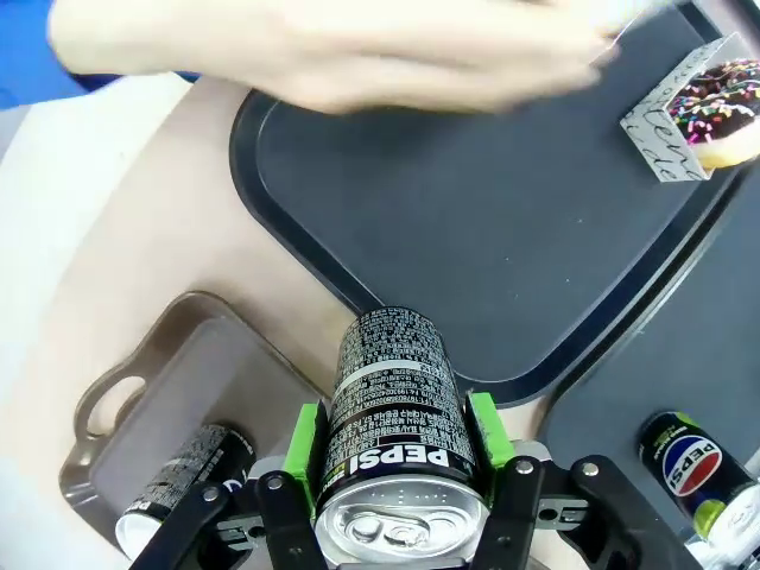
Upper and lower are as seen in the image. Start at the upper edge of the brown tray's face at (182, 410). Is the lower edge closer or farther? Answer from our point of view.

Farther.

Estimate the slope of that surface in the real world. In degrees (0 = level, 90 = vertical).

0°.

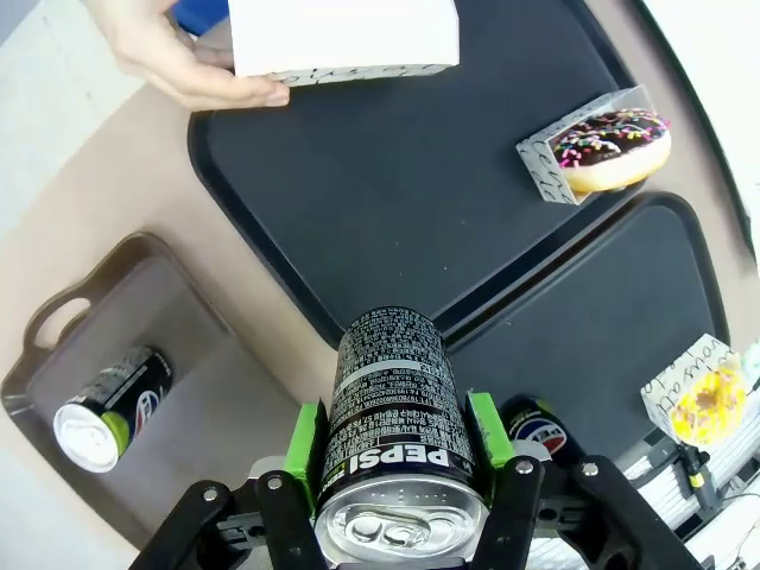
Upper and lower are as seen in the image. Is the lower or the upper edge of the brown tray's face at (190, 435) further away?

The lower edge.

